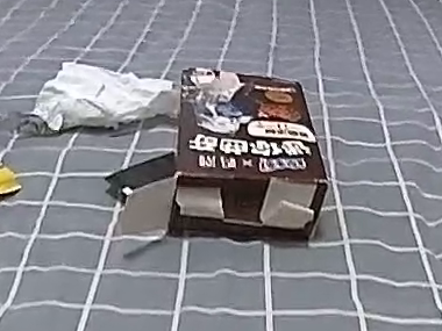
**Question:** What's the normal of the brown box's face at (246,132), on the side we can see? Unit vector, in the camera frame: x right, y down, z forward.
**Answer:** [0.07, -0.84, -0.53]

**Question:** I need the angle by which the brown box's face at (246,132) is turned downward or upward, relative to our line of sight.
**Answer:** Up by 60 degrees.

